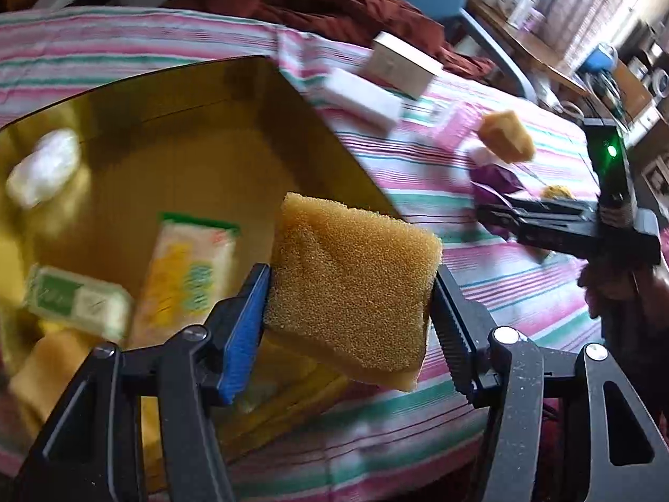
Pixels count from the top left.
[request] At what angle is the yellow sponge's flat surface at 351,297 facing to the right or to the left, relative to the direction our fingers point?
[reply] 5 degrees left
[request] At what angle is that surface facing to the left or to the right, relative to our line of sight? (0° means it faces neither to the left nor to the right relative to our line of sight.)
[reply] 3 degrees left
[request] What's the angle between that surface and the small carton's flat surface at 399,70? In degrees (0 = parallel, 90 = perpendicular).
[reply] 65 degrees
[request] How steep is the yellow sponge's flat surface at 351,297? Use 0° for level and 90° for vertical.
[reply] 27 degrees
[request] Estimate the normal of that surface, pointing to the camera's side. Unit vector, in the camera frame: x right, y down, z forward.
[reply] (-0.10, -0.24, -0.97)
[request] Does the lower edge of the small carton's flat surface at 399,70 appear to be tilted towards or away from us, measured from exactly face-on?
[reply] Away
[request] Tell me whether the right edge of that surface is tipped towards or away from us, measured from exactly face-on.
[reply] Towards
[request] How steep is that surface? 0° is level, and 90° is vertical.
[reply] 87 degrees
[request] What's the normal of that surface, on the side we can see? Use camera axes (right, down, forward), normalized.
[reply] (-0.35, 0.74, -0.58)
